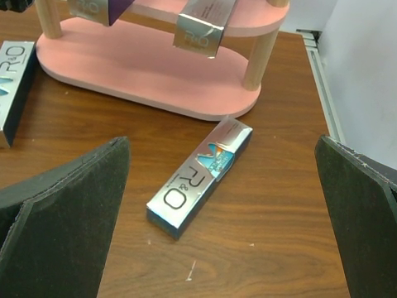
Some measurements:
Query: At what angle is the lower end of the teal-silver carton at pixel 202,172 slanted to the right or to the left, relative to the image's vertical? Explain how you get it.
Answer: Ends: lower 158,227; upper 242,120
Result: to the left by 38 degrees
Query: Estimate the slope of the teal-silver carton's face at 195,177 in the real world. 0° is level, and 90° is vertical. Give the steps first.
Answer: Normal (right, down, forward): [0.12, -0.55, -0.83]
Up: [0.11, -0.56, -0.82]
Result: 1 degree
